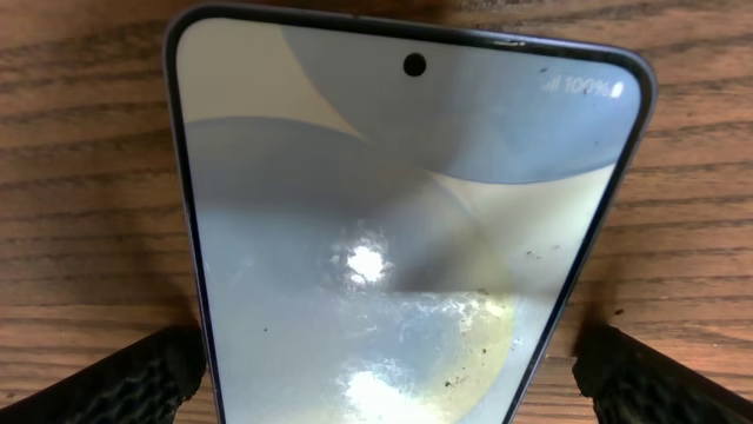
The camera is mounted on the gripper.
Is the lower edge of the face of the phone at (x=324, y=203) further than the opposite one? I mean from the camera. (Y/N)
Y
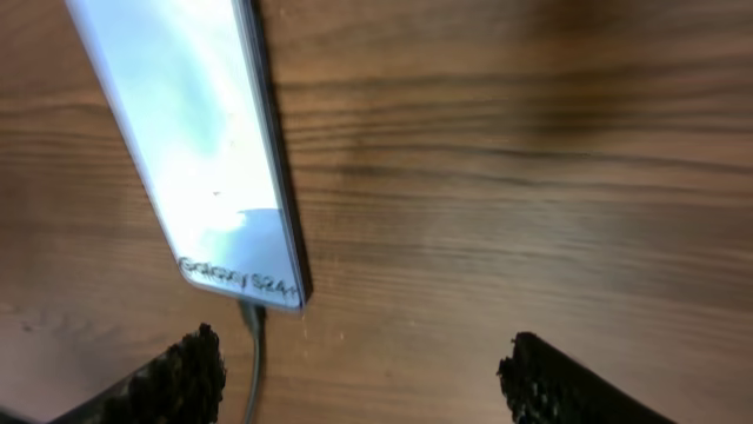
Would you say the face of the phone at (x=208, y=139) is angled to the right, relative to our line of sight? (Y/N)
N
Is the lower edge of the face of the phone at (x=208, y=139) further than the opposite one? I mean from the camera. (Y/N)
Y
